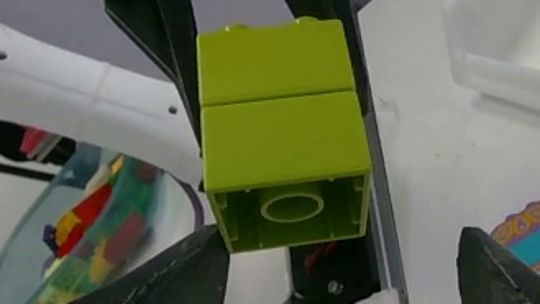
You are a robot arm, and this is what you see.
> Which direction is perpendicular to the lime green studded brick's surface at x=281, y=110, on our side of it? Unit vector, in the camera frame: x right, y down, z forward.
x=-0.10, y=-0.52, z=-0.85
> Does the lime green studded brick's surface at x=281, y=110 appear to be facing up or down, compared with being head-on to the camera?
up
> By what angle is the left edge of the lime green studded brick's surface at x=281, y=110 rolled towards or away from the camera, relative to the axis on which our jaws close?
towards by 2°
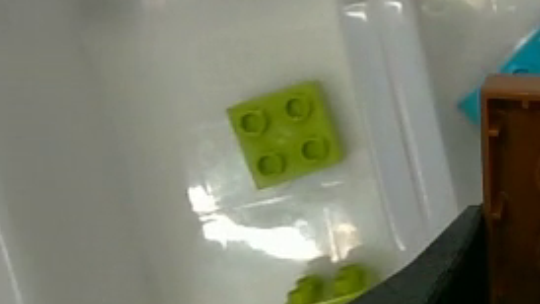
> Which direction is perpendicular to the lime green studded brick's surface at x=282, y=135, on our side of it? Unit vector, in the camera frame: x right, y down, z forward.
x=-0.14, y=0.08, z=-0.99
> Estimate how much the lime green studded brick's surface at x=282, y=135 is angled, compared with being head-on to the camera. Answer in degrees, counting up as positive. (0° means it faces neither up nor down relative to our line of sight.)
-4
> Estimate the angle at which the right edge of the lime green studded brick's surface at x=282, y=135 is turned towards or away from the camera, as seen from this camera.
towards by 7°
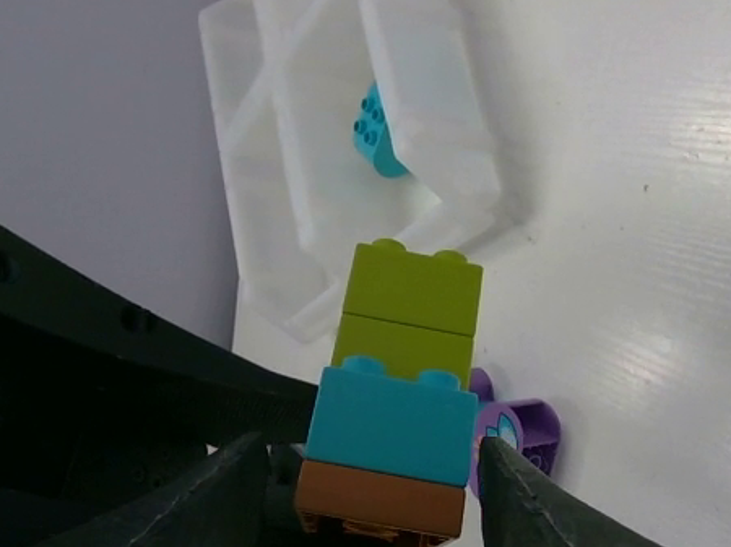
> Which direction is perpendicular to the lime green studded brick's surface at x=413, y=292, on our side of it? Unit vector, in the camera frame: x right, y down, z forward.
x=0.08, y=-0.50, z=-0.86
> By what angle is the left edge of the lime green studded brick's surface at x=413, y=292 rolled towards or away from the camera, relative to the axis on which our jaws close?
towards by 7°
